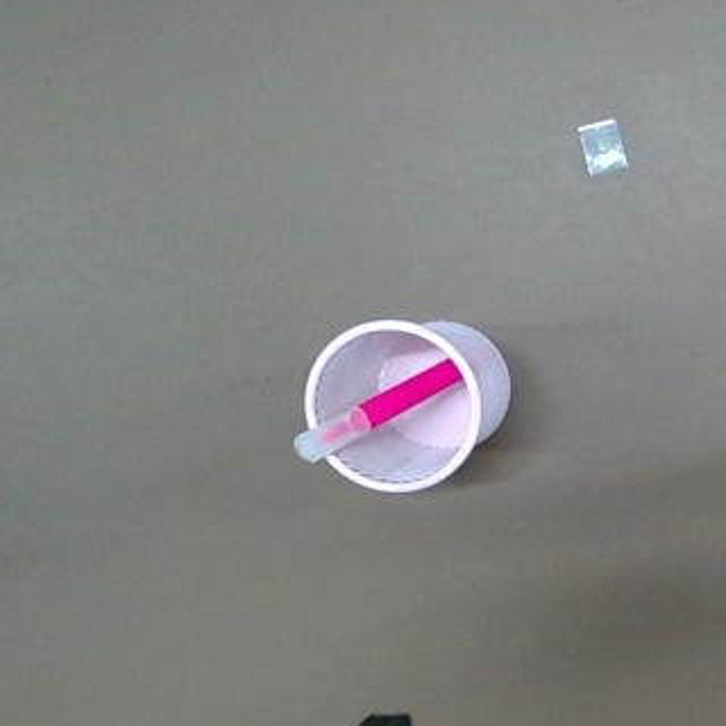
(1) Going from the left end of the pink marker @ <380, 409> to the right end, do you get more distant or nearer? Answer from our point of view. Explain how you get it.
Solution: Ends: right <458, 367>; left <297, 453>
Axis, left to right (right, down, forward): [0.81, -0.43, 0.40]
Result: more distant
